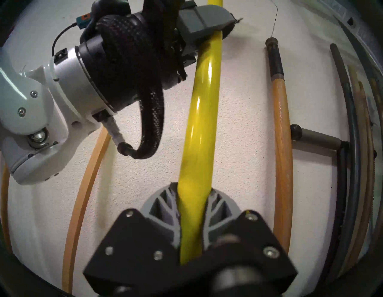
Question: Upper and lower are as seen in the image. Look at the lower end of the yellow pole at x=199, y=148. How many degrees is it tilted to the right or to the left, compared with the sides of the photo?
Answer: 6° left

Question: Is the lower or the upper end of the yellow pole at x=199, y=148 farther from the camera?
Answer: upper

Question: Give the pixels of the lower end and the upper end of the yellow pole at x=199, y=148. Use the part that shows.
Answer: x=186, y=264 and x=210, y=30

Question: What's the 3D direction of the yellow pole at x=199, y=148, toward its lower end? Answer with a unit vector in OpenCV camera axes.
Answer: (-0.11, 0.98, -0.15)

